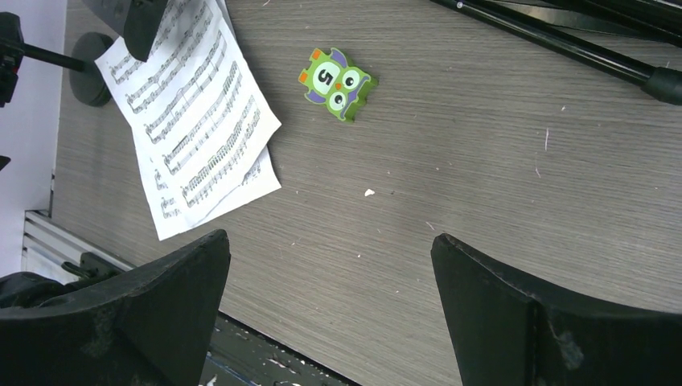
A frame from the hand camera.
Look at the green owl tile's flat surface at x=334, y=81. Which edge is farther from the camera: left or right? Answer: left
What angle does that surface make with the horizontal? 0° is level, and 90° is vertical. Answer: 1 degree
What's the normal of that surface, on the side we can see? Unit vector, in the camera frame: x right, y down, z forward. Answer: [-0.45, 0.04, -0.89]
